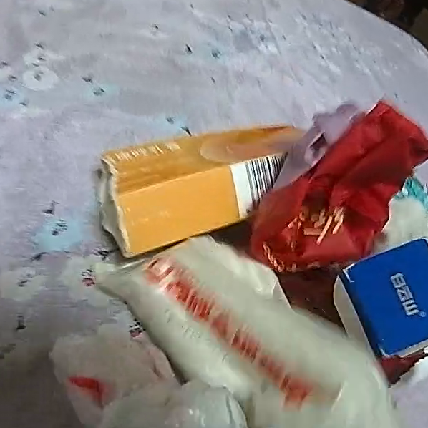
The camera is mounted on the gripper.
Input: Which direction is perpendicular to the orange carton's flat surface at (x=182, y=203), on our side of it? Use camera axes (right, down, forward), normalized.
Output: [0.31, 0.16, -0.94]
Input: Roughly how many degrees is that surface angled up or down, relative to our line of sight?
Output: down by 8°
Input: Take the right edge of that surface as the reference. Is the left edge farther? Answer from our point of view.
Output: no
